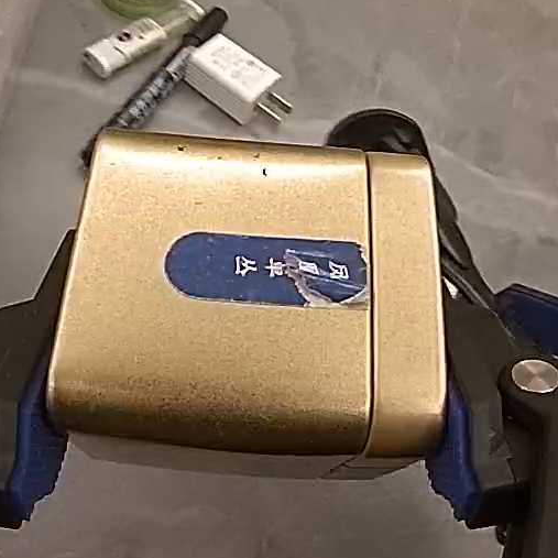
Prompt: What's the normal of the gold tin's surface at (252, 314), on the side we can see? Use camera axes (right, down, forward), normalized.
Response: x=0.08, y=-0.33, z=-0.94

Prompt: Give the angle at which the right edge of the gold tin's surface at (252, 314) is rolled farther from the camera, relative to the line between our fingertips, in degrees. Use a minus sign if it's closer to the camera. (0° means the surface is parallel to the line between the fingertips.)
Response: 1

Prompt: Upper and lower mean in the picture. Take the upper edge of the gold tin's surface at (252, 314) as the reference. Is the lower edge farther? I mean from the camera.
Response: no

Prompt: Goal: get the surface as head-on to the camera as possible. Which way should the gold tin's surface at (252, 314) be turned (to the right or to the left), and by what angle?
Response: turn it to the left by 3°

